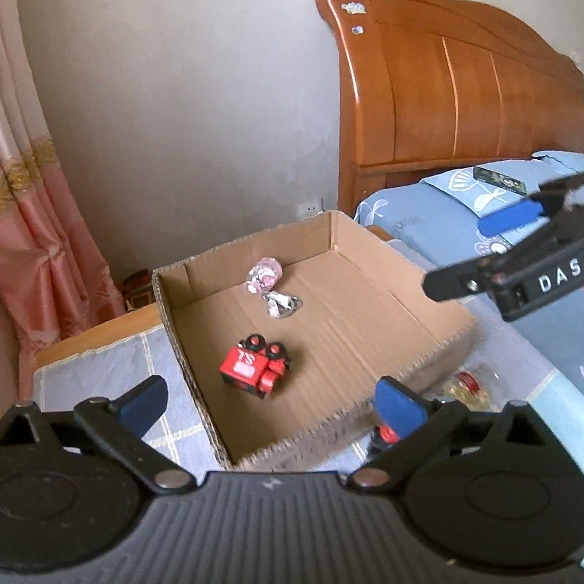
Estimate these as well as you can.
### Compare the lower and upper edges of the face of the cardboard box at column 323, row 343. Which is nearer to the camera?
Lower

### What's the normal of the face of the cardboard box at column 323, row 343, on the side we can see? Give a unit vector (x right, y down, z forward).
(-0.04, -0.75, -0.66)

